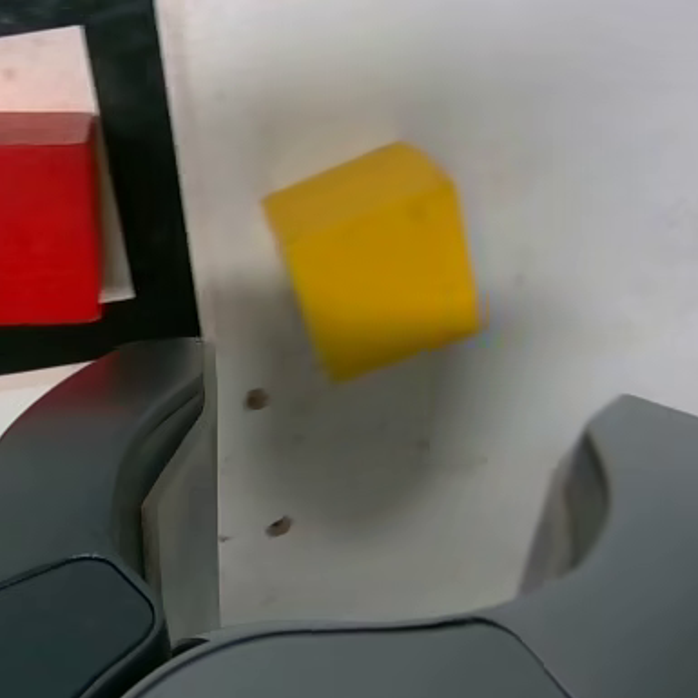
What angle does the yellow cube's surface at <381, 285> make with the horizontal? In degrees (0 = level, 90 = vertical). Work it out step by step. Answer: Normal (right, down, forward): x=0.23, y=0.40, z=-0.89
Up: x=0.26, y=0.45, z=-0.85
Result: 4 degrees
